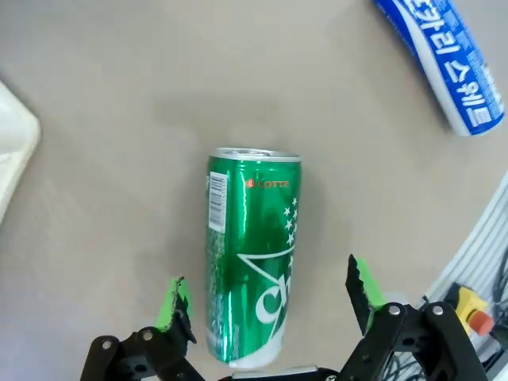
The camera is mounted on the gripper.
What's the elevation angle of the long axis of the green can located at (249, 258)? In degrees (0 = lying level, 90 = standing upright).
2 degrees.
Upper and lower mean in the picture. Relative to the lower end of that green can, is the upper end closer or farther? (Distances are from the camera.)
Closer.
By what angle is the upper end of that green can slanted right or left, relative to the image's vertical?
0 degrees.
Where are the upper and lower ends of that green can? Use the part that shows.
(249, 148) and (250, 369)
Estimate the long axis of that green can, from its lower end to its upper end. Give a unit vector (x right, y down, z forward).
x=0.00, y=-0.99, z=-0.17
